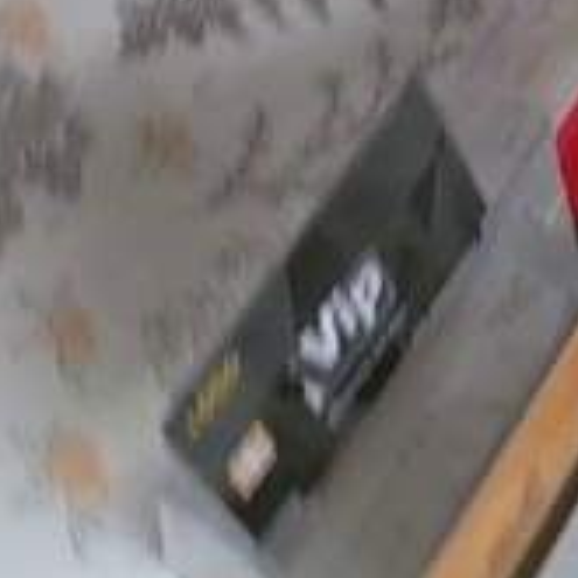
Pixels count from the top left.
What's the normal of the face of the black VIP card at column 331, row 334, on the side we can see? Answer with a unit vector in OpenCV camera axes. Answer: (0.72, 0.28, -0.64)
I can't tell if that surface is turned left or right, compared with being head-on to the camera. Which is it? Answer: right
